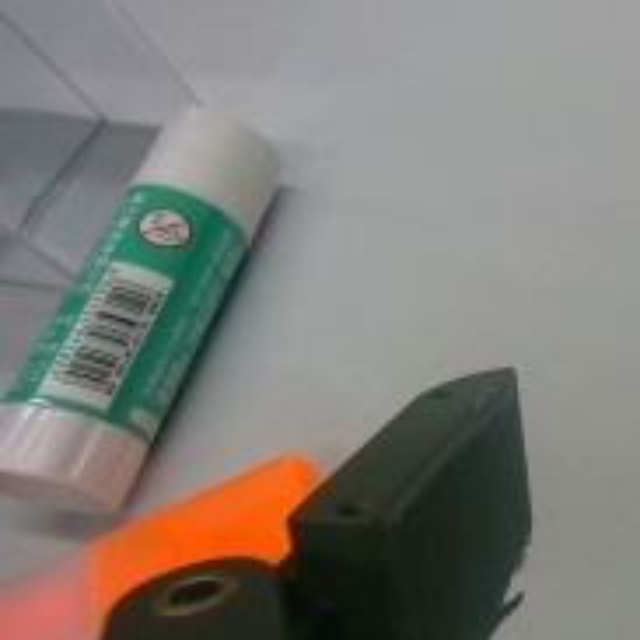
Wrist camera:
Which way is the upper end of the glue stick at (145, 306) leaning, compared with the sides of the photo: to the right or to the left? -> To the right.
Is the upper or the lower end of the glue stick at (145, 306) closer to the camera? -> The lower end.
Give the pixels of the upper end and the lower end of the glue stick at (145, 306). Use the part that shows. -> (237, 122) and (44, 505)
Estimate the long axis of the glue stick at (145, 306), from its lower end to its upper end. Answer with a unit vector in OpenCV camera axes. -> [0.30, -0.84, 0.46]
